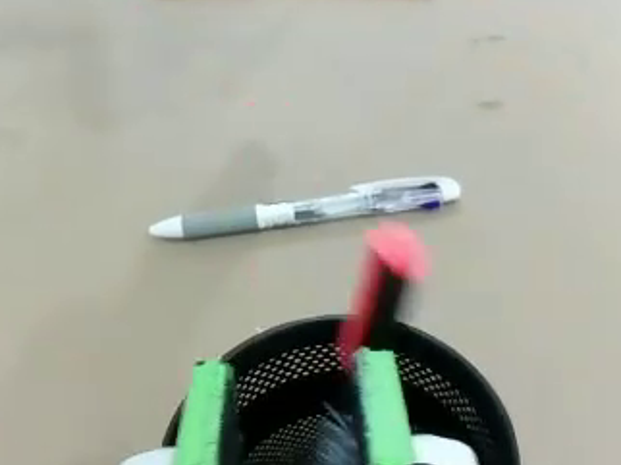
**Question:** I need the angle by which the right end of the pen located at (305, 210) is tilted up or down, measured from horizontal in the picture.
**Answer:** 9 deg up

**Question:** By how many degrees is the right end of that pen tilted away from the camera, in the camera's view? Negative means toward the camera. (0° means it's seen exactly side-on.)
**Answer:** 1

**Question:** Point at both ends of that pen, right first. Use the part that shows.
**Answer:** (459, 186) and (150, 236)

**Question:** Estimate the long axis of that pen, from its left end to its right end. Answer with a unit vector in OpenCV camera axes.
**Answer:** x=0.99, y=-0.16, z=0.02

